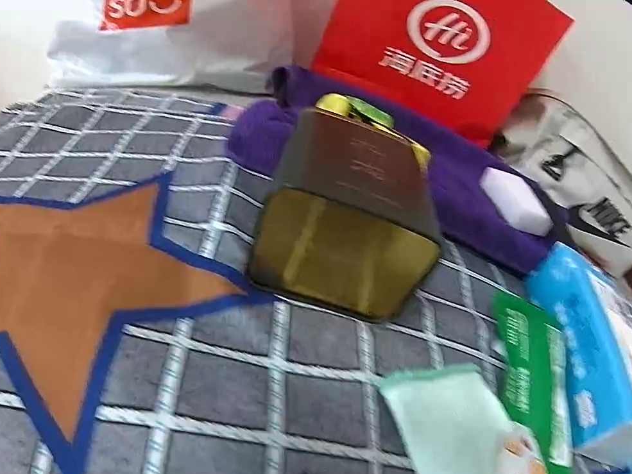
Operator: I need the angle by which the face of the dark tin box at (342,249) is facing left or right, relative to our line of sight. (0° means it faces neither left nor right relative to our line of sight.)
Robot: 4° left.
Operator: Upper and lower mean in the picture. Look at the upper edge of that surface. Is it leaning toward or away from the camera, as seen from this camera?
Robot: Toward.
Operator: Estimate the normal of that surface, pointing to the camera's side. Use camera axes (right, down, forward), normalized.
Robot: x=-0.09, y=0.59, z=-0.80
